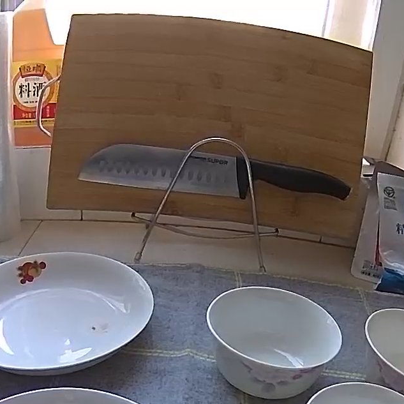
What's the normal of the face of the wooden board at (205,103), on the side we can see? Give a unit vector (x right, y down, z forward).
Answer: [0.04, -0.05, -1.00]
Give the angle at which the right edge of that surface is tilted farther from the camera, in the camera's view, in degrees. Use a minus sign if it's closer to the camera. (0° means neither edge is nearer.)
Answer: 3
